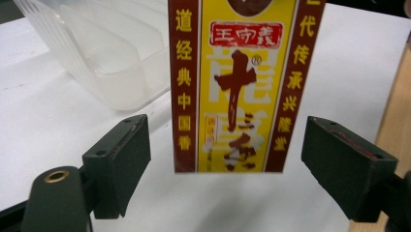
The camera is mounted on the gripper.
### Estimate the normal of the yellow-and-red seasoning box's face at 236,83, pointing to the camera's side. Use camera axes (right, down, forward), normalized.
(0.02, 0.40, -0.92)

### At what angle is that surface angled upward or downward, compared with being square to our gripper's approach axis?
6° downward

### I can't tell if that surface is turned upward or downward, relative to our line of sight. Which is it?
downward

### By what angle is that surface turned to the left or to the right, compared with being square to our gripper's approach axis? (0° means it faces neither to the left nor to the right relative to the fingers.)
1° to the right

